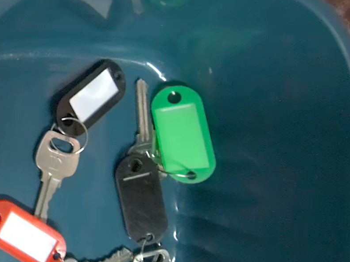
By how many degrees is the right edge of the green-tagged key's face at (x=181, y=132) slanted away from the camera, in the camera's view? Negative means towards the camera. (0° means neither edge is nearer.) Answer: 21
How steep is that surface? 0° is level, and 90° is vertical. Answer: 30°
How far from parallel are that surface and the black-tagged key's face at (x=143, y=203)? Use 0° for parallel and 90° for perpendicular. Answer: 20°
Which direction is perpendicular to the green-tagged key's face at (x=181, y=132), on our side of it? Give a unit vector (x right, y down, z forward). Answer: (0.35, -0.01, -0.94)
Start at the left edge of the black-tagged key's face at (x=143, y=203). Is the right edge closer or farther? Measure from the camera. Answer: farther
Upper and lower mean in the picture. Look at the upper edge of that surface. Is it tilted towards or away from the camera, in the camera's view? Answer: towards
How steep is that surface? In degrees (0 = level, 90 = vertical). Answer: 11°
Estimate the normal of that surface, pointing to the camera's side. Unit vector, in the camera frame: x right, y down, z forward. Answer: (0.63, 0.12, -0.77)
